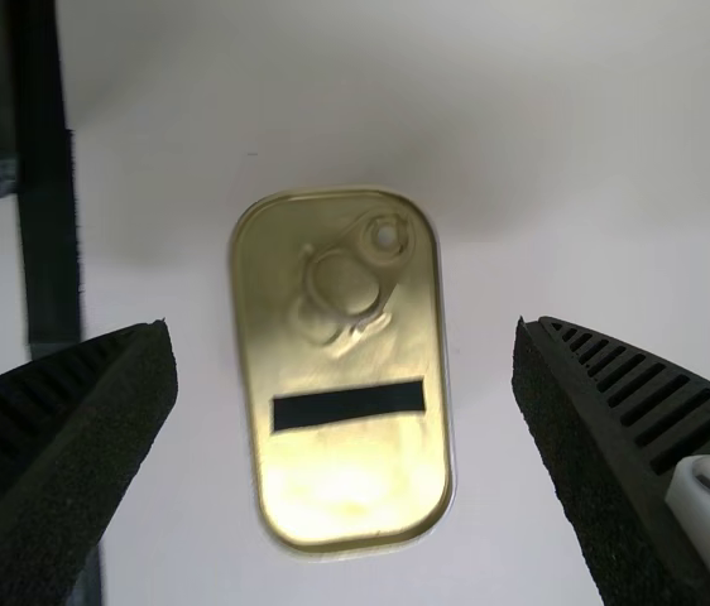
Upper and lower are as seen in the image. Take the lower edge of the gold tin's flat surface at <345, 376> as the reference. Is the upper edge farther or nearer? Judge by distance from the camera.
Nearer.
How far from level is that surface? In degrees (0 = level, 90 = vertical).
1°.
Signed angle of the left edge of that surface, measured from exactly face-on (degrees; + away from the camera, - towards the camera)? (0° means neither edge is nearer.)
-5
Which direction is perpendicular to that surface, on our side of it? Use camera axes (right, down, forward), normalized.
(0.11, 0.07, -0.99)
